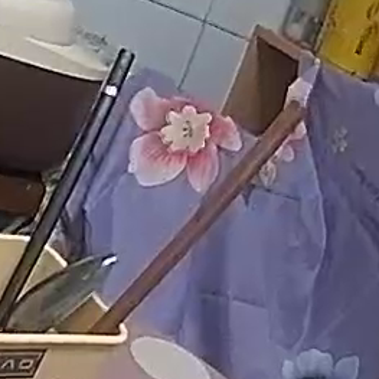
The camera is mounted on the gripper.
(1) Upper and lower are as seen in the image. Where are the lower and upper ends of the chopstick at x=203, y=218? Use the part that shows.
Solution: x=95, y=336 and x=305, y=97
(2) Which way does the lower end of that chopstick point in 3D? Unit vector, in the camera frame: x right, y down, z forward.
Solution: [-0.68, 0.72, -0.13]
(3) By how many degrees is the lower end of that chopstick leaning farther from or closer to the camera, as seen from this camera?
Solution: closer by 7°
